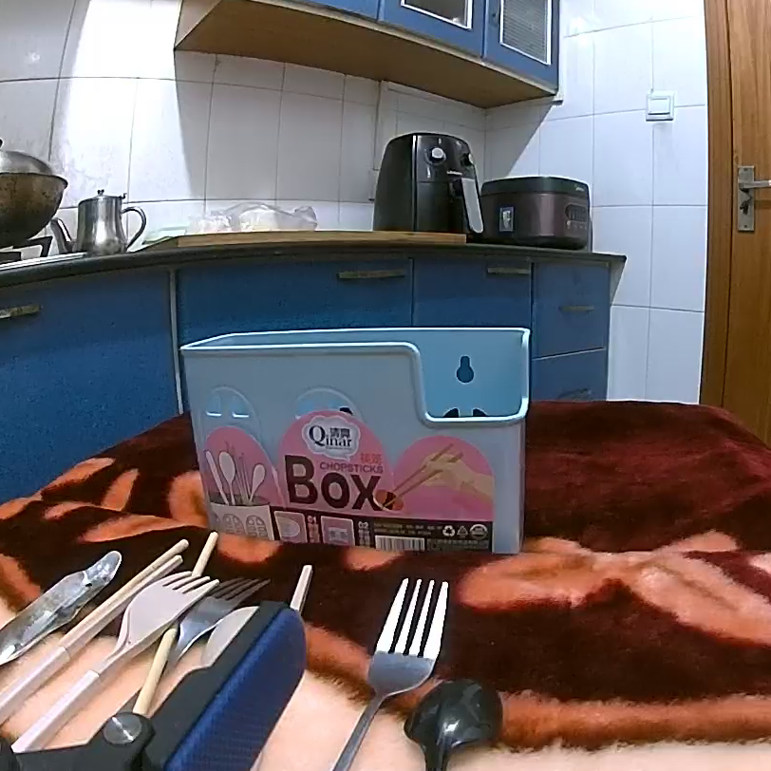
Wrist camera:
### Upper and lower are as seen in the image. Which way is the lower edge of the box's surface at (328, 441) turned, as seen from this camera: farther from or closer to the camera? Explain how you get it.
Normal (right, down, forward): x=-0.30, y=0.20, z=-0.93
Result: farther from the camera

